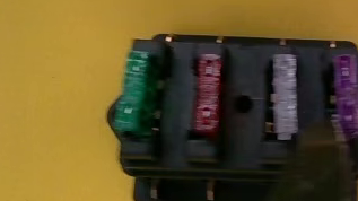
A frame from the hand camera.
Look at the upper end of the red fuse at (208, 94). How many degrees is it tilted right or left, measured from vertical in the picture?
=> 5° right.
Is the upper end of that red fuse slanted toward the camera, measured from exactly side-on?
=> No.
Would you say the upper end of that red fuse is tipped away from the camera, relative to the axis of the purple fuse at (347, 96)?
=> No.
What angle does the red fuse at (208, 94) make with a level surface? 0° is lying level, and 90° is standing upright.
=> 4°.
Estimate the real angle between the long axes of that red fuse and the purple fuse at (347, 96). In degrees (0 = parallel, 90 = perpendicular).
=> 11°.
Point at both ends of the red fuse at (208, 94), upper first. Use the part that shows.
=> (211, 55) and (204, 134)
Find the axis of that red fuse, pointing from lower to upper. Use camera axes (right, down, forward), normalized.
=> x=0.10, y=-0.95, z=0.29
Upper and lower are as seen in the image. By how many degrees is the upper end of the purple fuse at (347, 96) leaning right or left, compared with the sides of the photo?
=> 3° left.
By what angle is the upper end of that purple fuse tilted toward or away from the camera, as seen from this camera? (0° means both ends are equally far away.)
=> 30° away from the camera.
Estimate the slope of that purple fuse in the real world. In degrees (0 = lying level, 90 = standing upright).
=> 16°.
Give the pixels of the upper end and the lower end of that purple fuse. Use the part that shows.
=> (345, 54) and (350, 138)
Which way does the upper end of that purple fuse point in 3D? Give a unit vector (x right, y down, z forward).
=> x=0.13, y=-0.87, z=0.47
